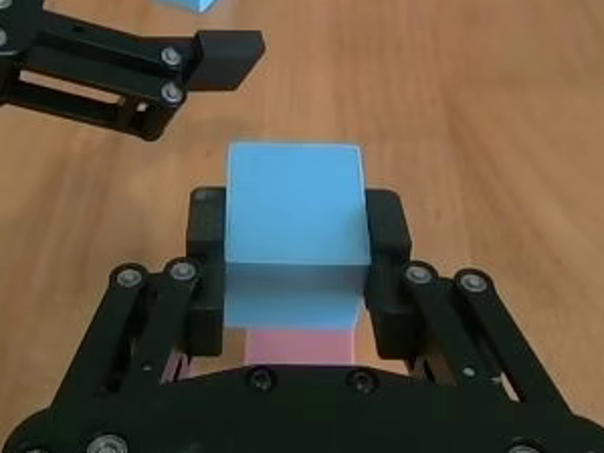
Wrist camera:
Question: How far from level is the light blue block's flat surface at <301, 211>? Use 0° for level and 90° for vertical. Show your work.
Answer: Normal (right, down, forward): x=0.07, y=-0.51, z=-0.86
Up: x=0.03, y=-0.61, z=-0.79
Result: 8°

